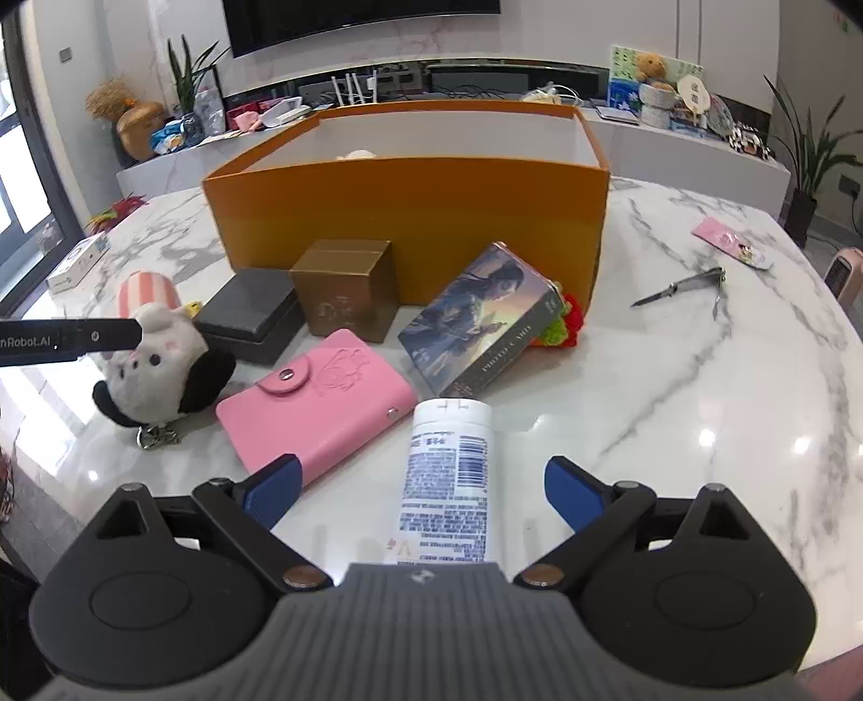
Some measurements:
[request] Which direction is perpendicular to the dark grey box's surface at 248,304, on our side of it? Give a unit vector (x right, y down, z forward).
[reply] [-0.09, -0.70, -0.71]
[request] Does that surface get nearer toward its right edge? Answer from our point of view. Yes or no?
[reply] Yes.
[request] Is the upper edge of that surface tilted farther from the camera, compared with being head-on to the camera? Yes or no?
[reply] Yes.
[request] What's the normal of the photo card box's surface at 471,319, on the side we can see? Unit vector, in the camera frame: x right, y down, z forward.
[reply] [-0.53, -0.40, -0.75]
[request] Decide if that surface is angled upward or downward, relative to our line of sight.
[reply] Upward.
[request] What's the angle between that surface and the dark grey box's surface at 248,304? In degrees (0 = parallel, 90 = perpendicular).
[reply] 31°.
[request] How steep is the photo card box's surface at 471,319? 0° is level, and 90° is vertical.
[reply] 32°.
